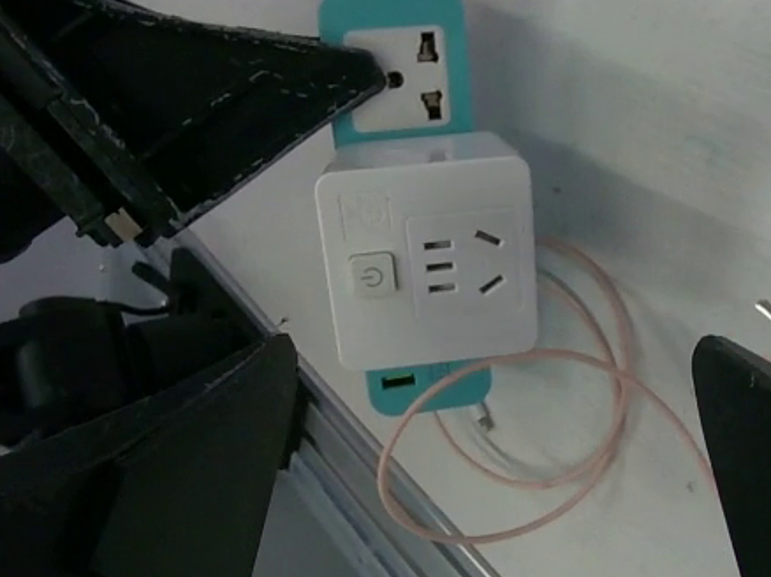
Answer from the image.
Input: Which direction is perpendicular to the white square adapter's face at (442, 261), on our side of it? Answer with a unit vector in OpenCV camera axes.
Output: [-0.03, 0.24, -0.97]
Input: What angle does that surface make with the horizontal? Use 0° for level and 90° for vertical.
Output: 52°
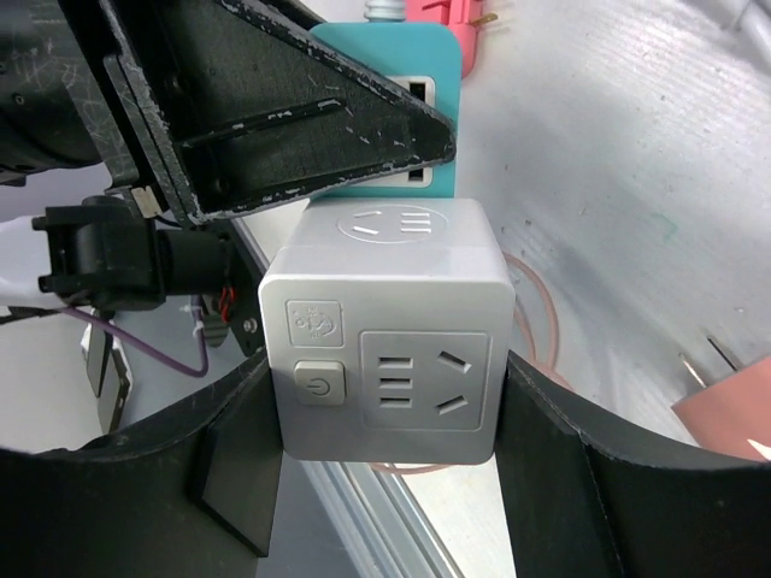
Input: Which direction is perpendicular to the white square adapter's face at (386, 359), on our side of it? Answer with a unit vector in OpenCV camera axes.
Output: [-0.06, 0.40, -0.91]
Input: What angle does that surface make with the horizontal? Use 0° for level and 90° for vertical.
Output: 45°
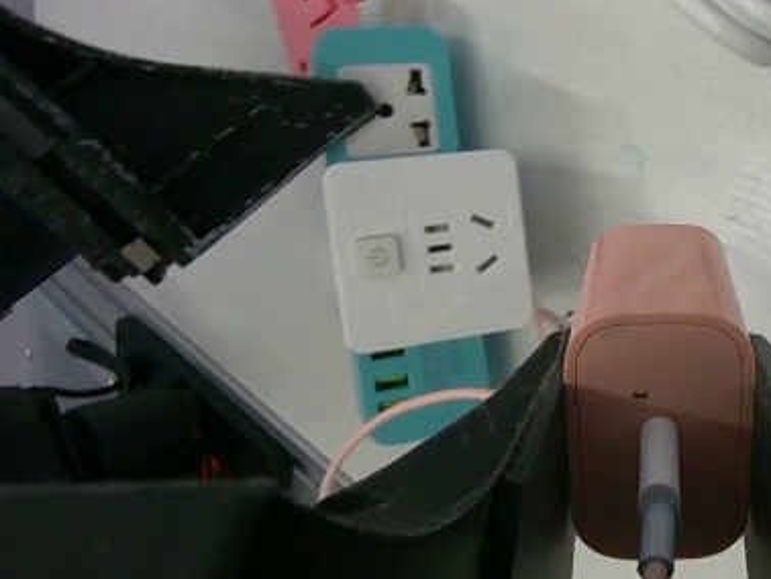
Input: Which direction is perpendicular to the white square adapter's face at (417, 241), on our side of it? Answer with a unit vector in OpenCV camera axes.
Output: [-0.07, 0.09, -0.99]
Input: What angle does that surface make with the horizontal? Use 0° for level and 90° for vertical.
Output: 51°
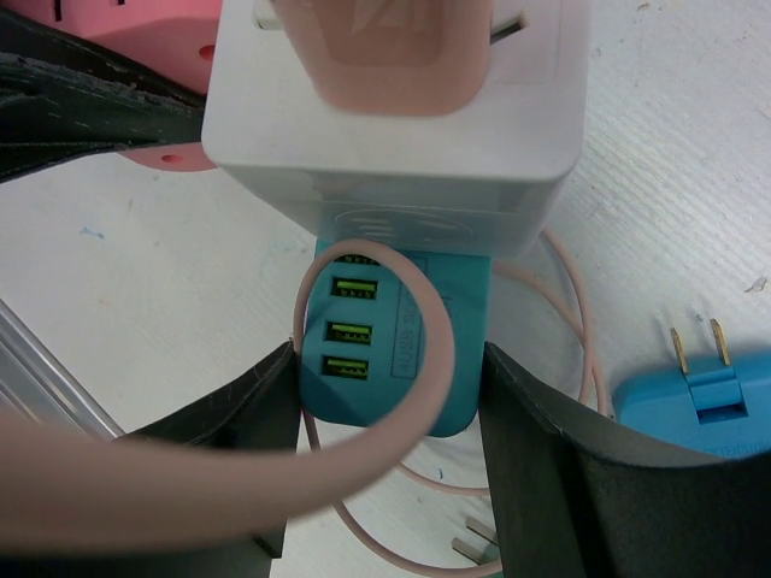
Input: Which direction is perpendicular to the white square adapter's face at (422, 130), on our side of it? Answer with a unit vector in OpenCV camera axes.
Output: [-0.18, -0.04, -0.98]
